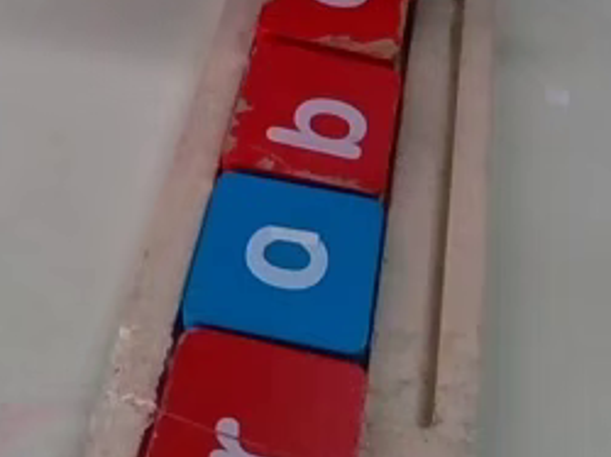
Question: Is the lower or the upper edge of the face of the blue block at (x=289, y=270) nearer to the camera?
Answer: The lower edge

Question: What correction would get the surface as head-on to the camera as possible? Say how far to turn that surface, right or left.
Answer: Turn it left by 4 degrees

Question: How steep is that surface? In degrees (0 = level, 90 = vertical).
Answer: 3 degrees

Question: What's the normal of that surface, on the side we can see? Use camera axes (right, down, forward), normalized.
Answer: x=0.07, y=-0.55, z=-0.83

